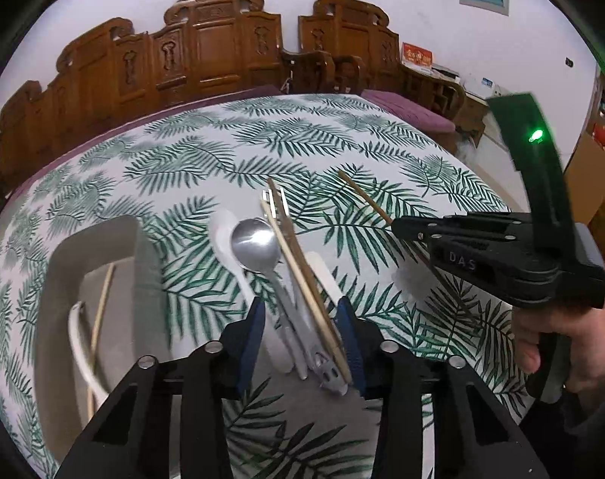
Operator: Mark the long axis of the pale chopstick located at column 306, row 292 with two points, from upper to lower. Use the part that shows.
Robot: column 262, row 199 and column 351, row 382
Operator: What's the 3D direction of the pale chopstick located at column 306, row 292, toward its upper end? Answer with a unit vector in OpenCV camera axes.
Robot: [-0.41, -0.76, 0.50]
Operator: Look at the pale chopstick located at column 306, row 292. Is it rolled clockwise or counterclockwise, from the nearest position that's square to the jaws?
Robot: Counterclockwise
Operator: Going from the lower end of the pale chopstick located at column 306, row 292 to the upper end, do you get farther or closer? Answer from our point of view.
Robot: Farther
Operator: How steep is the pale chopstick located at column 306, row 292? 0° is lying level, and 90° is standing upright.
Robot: 5 degrees
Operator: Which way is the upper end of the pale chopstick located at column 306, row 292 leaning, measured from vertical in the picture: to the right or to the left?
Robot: To the left
